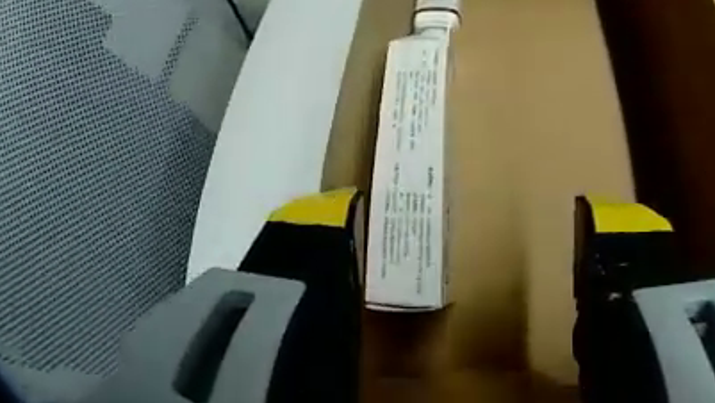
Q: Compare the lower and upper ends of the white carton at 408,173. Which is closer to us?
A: lower
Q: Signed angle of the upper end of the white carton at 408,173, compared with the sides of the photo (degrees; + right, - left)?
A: 2
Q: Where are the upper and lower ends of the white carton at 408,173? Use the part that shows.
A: 414,34 and 407,311
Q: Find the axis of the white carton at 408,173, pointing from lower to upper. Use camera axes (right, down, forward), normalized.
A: x=0.09, y=-0.98, z=0.20
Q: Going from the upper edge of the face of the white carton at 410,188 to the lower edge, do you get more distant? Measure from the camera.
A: no
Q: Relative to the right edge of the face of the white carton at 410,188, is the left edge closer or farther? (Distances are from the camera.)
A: farther
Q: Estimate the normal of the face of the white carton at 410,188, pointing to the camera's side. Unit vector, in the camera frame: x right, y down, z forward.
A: x=-0.32, y=-0.22, z=-0.92
